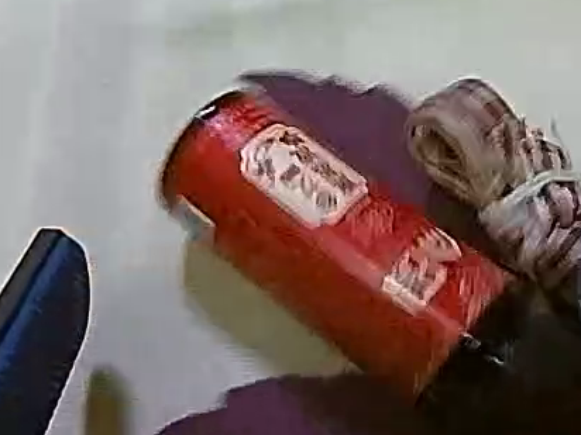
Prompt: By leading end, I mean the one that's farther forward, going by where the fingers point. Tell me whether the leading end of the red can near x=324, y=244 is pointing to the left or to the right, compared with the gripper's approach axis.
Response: left

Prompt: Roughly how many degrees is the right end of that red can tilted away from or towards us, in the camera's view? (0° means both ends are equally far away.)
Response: towards by 14 deg

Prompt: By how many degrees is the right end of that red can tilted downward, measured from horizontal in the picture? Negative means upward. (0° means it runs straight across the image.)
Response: 39

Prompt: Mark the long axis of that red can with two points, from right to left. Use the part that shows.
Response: x=466, y=356 and x=185, y=128

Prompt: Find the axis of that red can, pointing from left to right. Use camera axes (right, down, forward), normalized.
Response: x=0.74, y=0.62, z=-0.27

